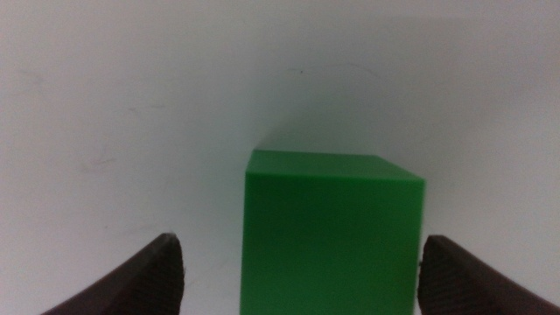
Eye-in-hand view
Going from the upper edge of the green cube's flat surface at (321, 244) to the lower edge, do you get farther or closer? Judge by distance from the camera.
Farther.
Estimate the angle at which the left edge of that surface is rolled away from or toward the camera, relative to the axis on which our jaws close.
4 deg toward the camera.
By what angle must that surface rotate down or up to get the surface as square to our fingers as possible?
Turn it 13 deg down.
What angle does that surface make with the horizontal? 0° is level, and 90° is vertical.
4 deg.
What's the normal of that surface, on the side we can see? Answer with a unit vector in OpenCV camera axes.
x=0.06, y=0.12, z=-0.99
